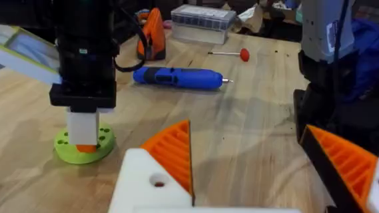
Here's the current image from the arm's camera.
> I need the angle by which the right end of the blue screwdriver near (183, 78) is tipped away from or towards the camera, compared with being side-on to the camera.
Towards the camera by 7°
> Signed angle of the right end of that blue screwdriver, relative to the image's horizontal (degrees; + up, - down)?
-5
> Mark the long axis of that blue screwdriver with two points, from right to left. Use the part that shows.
(232, 82) and (133, 74)
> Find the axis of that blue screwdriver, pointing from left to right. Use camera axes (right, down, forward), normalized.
(0.99, 0.09, -0.09)
